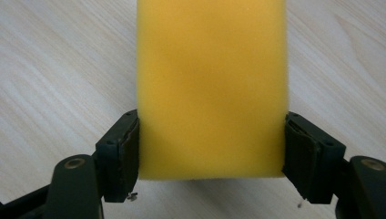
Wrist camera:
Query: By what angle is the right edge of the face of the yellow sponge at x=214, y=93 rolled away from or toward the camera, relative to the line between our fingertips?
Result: toward the camera by 2 deg
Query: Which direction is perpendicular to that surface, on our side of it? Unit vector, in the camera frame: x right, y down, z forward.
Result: [-0.02, 0.01, -1.00]
